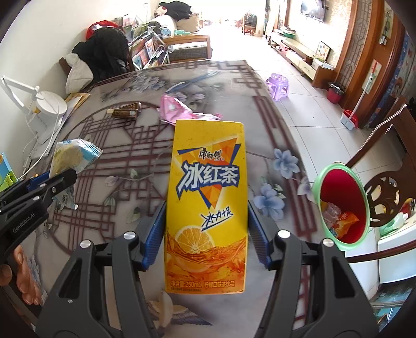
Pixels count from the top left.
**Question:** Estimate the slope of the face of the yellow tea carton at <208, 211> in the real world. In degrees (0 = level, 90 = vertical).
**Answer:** 16°

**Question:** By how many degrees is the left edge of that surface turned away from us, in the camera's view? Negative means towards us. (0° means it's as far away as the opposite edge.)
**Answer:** -4

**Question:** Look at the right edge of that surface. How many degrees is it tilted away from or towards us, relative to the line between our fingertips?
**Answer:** away by 3°

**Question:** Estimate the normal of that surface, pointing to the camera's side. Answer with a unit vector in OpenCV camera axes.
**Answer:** [0.06, -0.26, -0.96]

